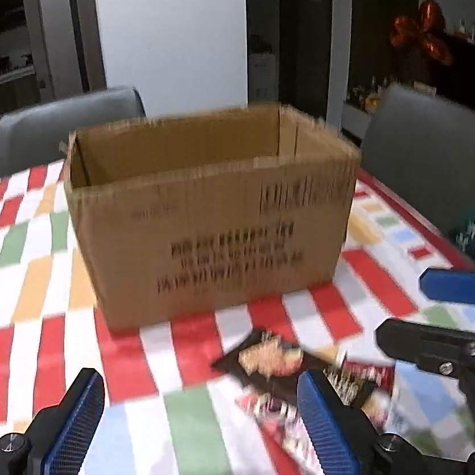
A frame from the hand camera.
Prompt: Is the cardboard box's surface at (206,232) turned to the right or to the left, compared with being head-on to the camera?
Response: right

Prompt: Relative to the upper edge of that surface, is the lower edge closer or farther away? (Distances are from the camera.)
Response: farther away

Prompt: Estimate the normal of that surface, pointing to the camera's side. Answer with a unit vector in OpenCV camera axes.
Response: [0.33, 0.58, -0.74]

